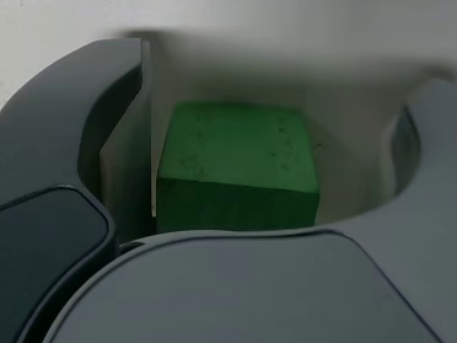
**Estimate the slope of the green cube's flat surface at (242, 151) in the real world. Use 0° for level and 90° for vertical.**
89°

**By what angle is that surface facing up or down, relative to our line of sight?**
56° up

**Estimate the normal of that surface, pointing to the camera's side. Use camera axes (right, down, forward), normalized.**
[0.09, -0.80, -0.60]

